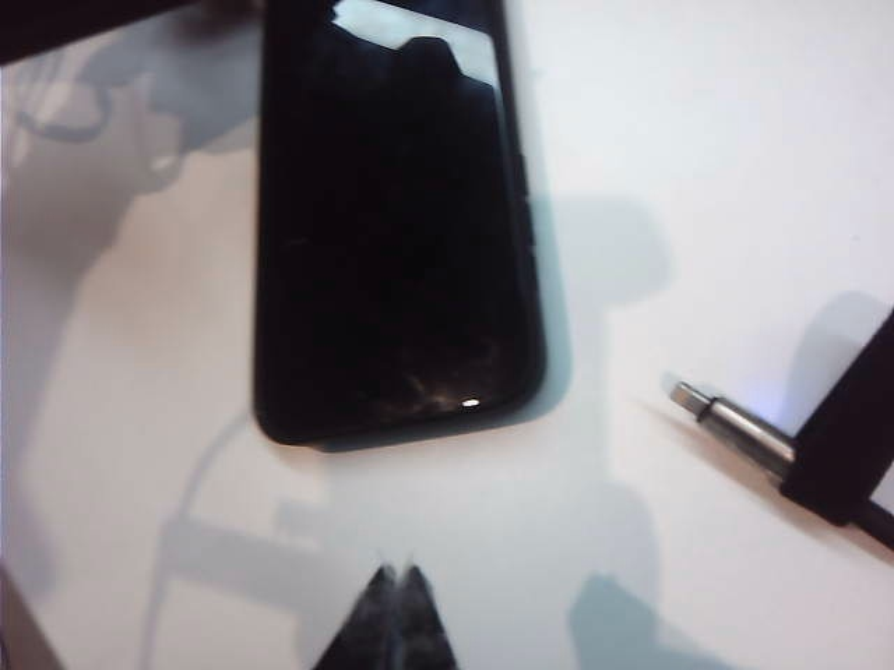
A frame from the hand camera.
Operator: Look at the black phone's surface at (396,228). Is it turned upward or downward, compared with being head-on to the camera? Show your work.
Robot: Normal (right, down, forward): [-0.40, -0.24, -0.88]
Result: up
